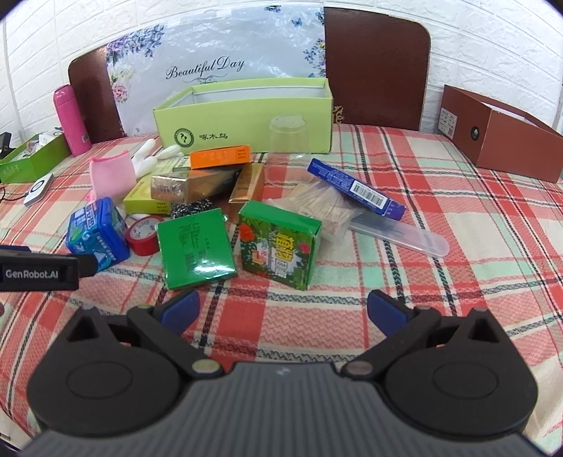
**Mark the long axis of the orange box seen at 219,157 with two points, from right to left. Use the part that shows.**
250,153 and 189,161

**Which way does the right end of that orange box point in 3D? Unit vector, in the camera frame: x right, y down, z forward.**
x=0.99, y=-0.10, z=0.04

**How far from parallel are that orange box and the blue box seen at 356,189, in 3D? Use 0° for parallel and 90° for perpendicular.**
57°

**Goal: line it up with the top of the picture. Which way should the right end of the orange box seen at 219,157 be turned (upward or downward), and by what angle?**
turn it down by 7°

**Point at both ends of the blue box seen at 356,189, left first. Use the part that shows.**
310,163 and 401,217

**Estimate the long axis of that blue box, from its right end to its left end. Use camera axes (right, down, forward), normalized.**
x=-0.62, y=-0.52, z=0.58

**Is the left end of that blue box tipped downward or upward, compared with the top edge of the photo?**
up

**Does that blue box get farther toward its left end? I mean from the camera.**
yes

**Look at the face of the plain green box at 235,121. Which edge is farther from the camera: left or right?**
left

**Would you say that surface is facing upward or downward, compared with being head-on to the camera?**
down

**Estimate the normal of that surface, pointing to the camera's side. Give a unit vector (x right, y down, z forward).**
x=-0.11, y=0.69, z=-0.71

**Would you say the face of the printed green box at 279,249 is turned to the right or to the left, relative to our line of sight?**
left

